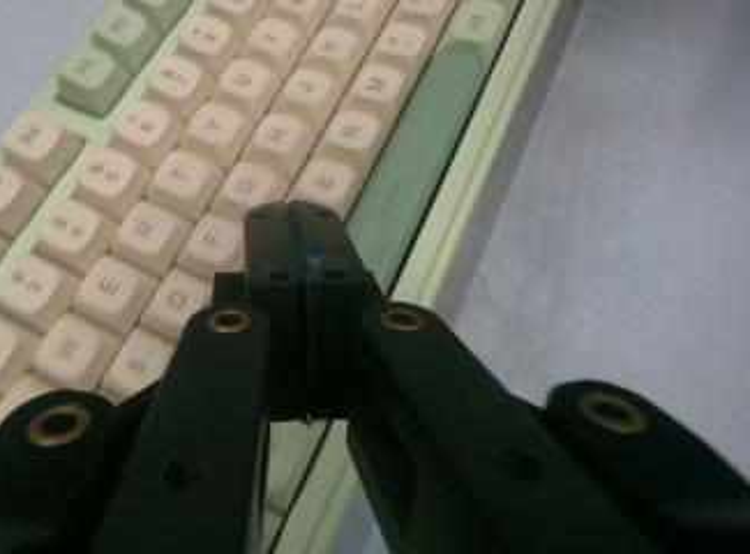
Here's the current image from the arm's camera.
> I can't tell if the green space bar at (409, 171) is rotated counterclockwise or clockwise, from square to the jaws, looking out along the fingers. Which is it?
CW.
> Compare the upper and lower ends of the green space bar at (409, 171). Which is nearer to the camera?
Lower.
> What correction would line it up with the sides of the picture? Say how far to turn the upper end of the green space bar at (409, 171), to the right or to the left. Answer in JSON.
{"turn": "left", "degrees": 25}
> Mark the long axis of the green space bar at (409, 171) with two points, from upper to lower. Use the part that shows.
(465, 49) and (360, 279)
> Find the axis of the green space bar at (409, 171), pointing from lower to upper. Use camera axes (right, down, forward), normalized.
[0.37, -0.84, 0.40]
